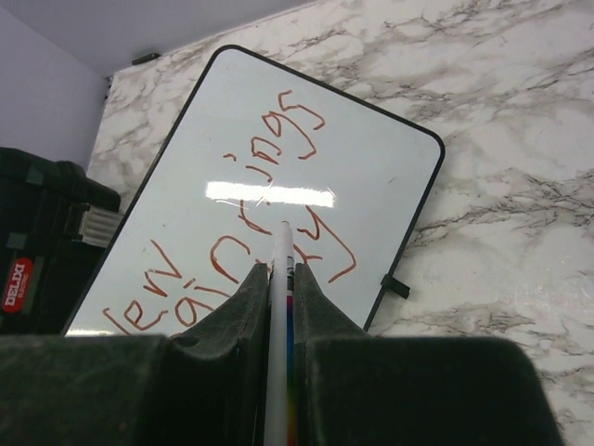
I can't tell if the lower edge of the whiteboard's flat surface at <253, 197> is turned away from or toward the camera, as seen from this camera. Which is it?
toward the camera

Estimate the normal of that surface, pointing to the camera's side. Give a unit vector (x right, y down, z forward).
(-0.05, -0.14, -0.99)

